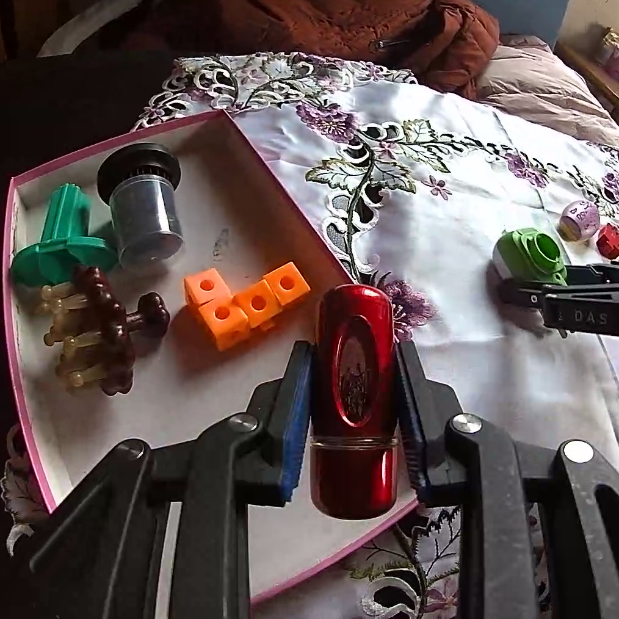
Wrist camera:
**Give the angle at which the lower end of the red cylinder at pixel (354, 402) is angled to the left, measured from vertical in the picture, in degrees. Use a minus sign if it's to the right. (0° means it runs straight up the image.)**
2

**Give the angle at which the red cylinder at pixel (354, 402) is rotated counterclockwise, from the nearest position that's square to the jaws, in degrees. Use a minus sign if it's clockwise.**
-2

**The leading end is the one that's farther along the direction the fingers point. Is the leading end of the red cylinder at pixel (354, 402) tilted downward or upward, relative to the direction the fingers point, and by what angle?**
53° upward

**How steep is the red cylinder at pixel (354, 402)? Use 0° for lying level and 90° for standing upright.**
17°

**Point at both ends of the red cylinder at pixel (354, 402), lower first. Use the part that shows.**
(350, 519) and (358, 284)

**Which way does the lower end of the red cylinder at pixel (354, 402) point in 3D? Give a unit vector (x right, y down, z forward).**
(-0.07, 0.97, -0.22)

